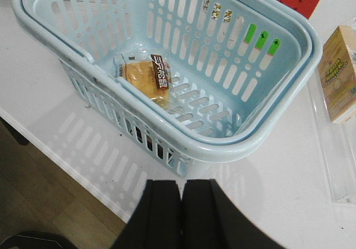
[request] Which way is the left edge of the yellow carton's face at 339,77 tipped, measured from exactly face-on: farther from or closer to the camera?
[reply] Farther
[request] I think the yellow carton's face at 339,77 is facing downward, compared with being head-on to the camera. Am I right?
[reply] No
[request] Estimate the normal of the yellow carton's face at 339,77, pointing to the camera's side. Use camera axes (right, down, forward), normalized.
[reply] [-0.99, -0.10, -0.07]
